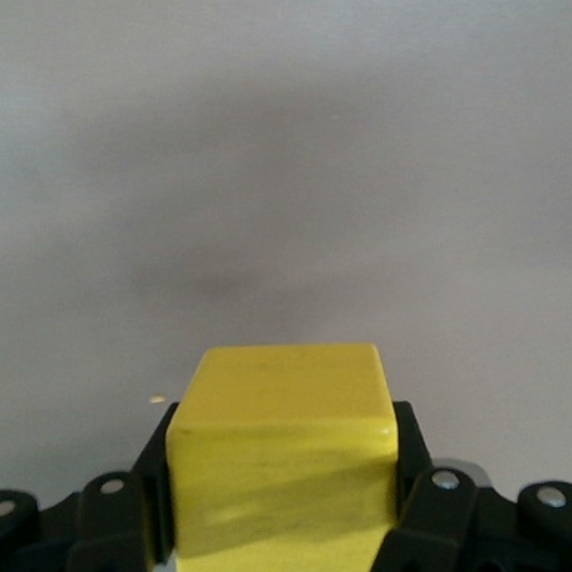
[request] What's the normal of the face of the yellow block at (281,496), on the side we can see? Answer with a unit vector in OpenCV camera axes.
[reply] (-0.05, 0.25, -0.97)
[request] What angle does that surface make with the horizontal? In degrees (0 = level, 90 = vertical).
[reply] 10 degrees
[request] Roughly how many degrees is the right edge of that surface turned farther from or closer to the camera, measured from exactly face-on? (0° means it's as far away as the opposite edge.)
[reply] Closer by 3 degrees
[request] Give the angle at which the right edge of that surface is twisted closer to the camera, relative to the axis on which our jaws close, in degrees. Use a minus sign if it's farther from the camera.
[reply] -1
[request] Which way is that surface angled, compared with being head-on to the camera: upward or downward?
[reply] Down
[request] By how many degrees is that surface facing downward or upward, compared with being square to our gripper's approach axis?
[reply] Down by 1 degree
